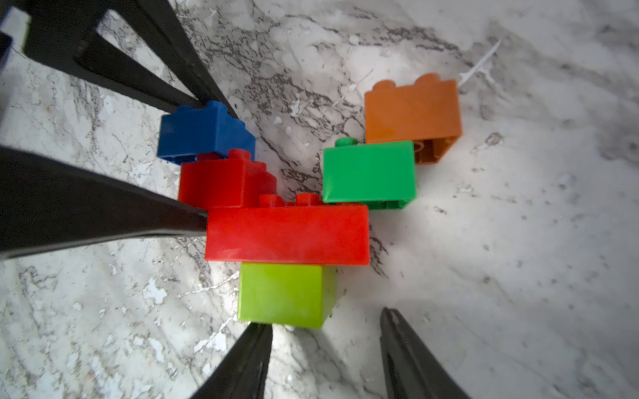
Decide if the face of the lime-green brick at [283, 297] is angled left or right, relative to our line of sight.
Left
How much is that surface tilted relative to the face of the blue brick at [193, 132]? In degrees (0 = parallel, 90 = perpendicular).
3 deg
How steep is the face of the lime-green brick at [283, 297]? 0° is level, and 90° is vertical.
3 deg
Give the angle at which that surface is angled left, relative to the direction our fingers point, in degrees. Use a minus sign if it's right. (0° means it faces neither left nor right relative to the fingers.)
12
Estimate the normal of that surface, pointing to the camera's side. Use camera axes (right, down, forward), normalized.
[-0.19, -0.10, -0.98]
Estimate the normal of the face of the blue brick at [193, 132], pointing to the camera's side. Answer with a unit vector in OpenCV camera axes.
[-0.24, -0.13, -0.96]
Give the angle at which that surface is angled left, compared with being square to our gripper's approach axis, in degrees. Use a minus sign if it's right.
16
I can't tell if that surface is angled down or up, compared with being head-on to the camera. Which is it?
Up
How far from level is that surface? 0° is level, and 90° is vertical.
1 deg
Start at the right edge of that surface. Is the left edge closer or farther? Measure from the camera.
Farther
